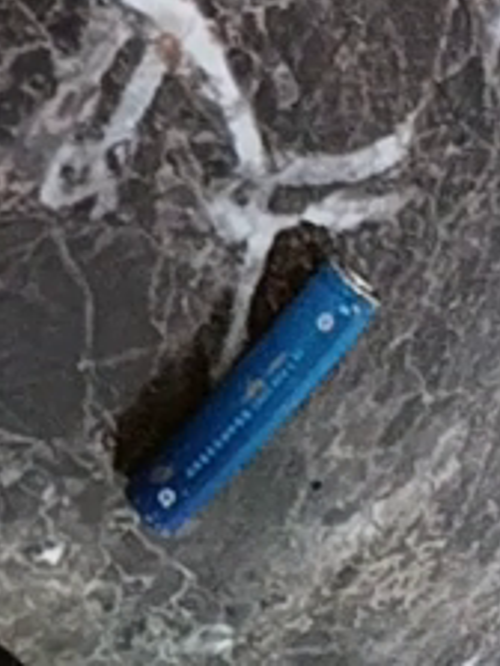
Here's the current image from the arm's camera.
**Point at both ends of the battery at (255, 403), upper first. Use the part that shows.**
(359, 278) and (142, 520)

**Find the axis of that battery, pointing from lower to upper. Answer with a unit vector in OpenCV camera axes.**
(0.64, -0.74, -0.20)

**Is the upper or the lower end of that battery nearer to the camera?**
the upper end

